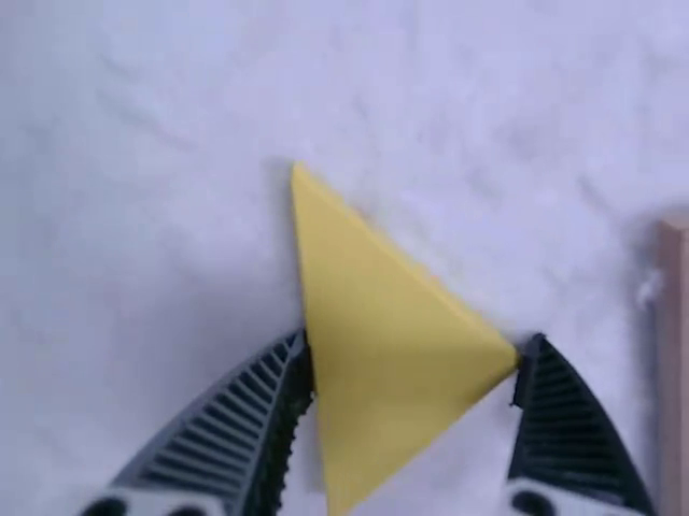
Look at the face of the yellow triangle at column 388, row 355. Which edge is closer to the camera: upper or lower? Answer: Upper
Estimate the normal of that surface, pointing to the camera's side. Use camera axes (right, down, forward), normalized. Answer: (-0.06, 0.36, -0.93)
